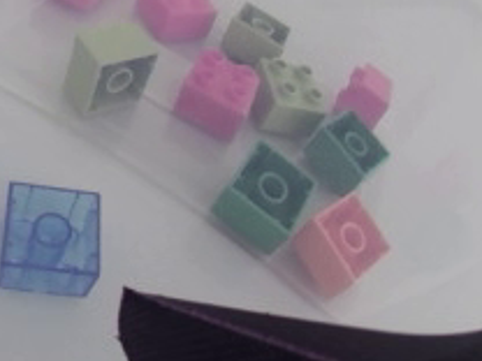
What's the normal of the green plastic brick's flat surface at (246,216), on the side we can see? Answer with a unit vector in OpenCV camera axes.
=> (-0.40, 0.64, -0.66)
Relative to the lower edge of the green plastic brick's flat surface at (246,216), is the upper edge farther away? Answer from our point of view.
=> Nope
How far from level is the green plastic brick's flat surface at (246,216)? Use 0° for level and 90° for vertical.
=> 86 degrees
